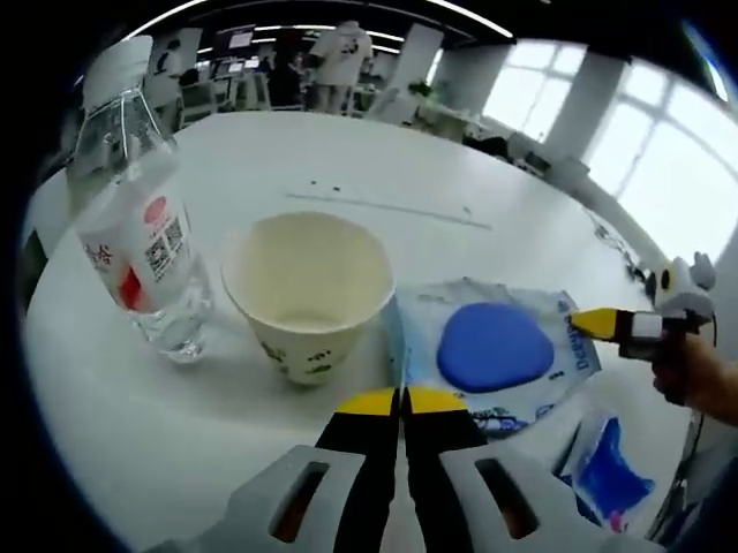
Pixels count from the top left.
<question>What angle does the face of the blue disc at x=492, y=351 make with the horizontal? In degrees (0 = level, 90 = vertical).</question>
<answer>7 deg</answer>
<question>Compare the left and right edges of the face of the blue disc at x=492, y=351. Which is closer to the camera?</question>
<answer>Left</answer>
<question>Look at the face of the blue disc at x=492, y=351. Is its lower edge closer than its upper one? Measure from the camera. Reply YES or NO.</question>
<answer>YES</answer>
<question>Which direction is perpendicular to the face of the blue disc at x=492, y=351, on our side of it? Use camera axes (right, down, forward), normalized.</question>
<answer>x=0.15, y=-0.60, z=-0.79</answer>
